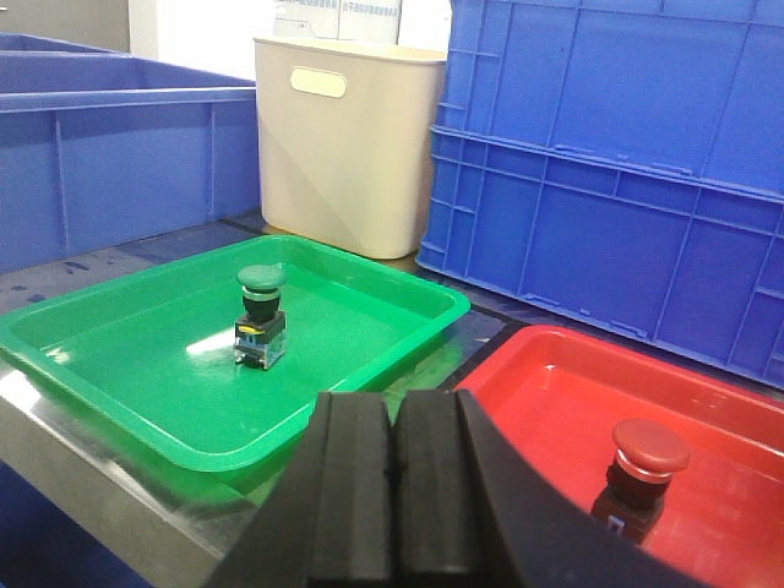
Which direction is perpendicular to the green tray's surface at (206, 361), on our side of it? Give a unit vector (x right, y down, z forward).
[0.09, -0.91, -0.41]
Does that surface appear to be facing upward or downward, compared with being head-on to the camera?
Upward
